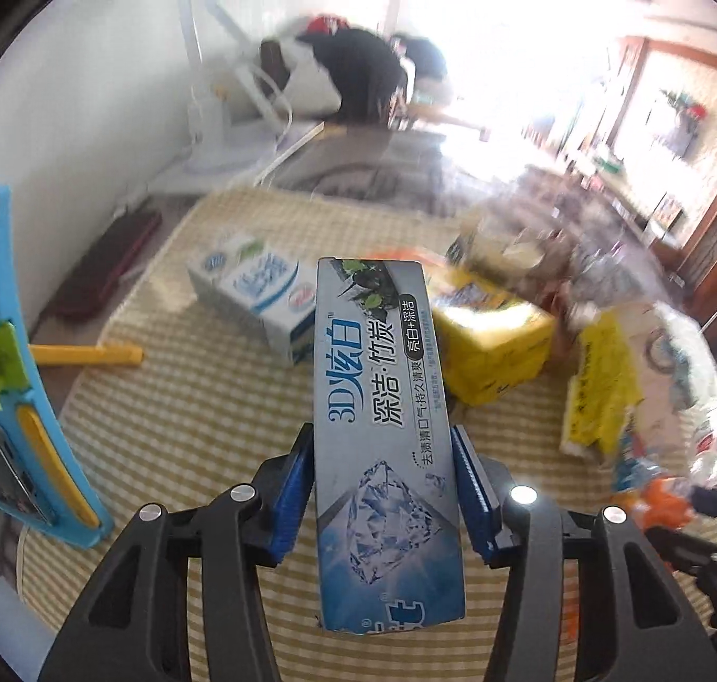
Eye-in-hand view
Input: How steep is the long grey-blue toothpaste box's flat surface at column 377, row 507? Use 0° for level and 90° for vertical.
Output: 2 degrees.
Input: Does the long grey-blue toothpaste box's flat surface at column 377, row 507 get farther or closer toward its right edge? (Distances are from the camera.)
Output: Farther.
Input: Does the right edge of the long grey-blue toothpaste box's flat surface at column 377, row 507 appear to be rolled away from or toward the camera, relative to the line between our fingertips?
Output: Away.
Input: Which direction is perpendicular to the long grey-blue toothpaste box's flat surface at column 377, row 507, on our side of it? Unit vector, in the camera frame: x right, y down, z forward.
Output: (0.11, -0.57, -0.81)
